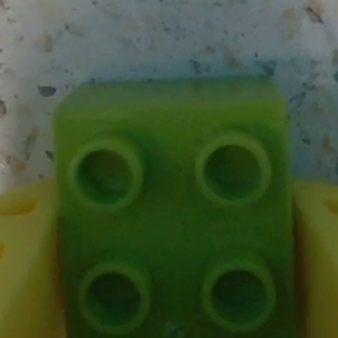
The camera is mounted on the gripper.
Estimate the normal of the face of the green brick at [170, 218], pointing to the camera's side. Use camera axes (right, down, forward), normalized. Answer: [-0.03, 0.30, -0.95]
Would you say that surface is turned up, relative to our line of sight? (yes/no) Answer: No.
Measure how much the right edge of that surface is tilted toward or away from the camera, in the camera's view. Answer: Toward by 2 degrees.
